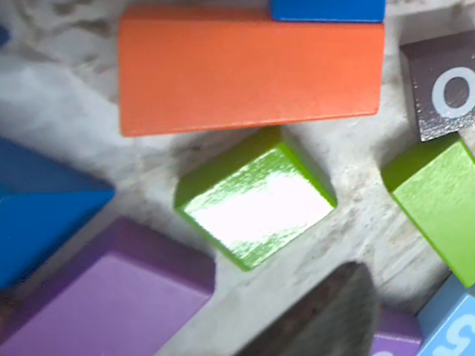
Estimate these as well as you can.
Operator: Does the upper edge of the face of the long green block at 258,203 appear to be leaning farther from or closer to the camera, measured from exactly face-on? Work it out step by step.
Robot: Normal (right, down, forward): (0.04, 0.50, -0.87)
Result: closer
